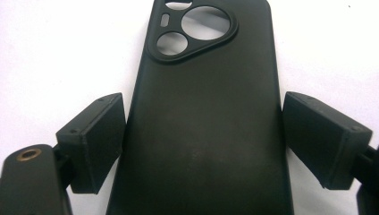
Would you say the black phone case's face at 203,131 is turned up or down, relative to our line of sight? up
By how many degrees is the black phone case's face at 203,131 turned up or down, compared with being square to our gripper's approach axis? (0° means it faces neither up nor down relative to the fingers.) up by 40°
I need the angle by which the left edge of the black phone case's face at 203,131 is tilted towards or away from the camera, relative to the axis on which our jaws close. away from the camera by 2°
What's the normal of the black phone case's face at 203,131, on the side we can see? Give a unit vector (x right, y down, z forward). [-0.03, -0.38, -0.92]
